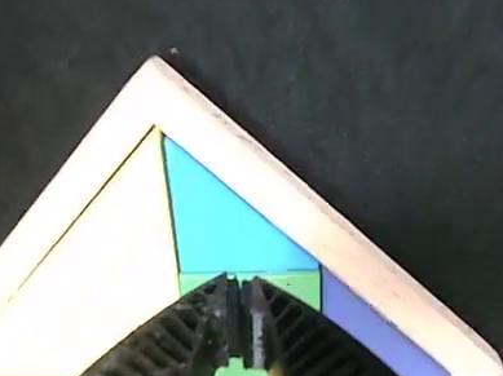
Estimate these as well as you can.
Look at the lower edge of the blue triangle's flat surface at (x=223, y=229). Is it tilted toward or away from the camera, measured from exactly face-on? away from the camera
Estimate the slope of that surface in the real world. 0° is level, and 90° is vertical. 1°
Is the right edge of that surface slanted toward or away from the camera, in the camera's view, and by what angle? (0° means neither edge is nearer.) 7° toward the camera
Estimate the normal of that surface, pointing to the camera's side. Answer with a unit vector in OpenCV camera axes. (-0.07, 0.35, -0.93)
